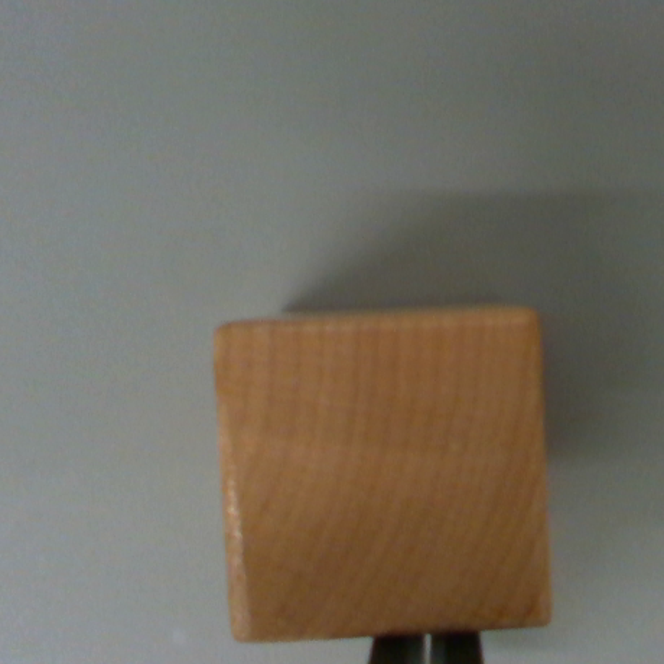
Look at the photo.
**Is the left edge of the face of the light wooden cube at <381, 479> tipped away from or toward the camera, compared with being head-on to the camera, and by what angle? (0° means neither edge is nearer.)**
3 degrees away

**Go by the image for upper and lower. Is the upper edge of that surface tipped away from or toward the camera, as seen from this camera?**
toward

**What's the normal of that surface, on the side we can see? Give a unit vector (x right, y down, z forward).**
x=-0.11, y=0.07, z=-0.99

